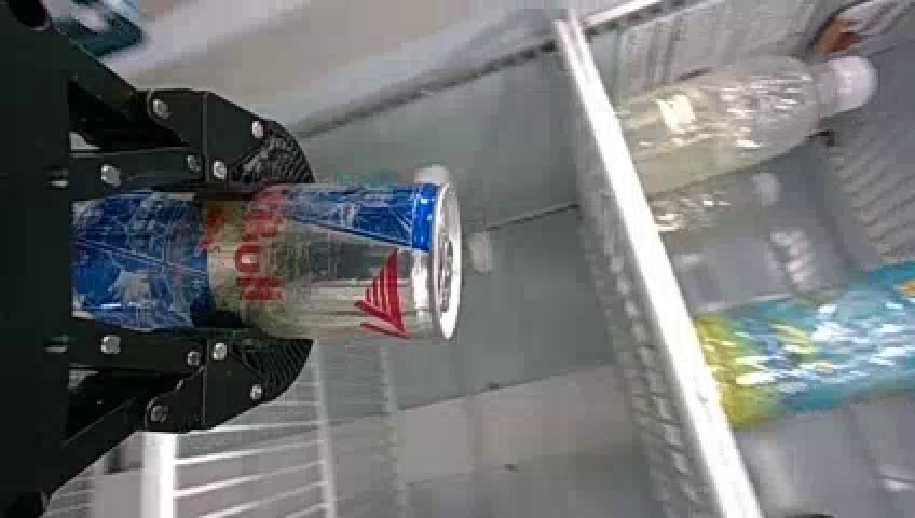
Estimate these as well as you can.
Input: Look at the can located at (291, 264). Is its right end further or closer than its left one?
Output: Closer
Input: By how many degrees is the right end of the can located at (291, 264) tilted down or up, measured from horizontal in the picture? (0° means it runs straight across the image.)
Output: 0 deg
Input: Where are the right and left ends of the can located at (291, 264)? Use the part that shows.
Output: (460, 263) and (73, 265)
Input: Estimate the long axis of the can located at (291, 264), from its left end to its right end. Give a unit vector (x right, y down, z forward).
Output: (0.99, -0.01, -0.12)
